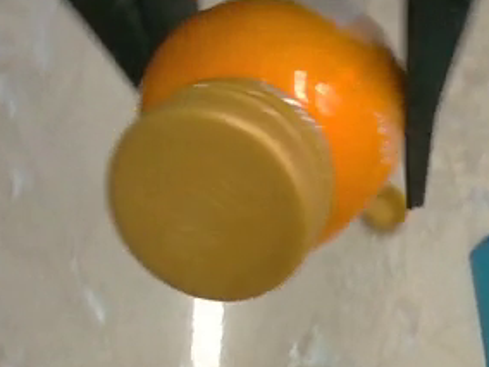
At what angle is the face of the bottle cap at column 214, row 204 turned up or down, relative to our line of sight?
18 degrees down.
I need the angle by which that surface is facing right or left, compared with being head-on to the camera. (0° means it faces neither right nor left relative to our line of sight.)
16 degrees left.
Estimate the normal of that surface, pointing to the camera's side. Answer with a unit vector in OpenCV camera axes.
(-0.24, 0.27, -0.93)
